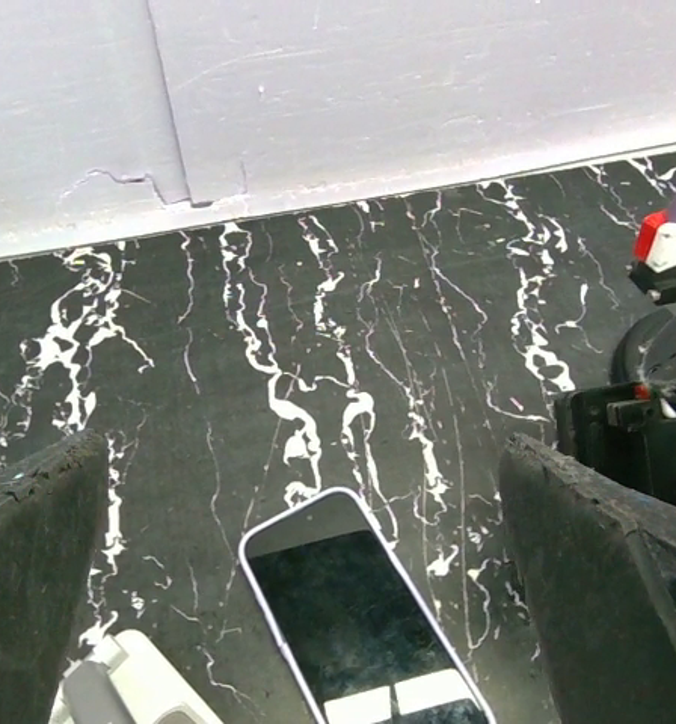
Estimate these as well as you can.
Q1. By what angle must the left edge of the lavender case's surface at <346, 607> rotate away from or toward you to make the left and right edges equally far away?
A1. 0 deg

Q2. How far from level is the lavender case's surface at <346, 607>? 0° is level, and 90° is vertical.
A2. 2 deg

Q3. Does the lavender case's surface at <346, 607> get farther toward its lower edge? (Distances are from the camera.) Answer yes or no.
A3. no

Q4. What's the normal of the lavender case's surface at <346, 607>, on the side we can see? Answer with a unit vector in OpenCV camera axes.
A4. [-0.02, -0.53, -0.85]

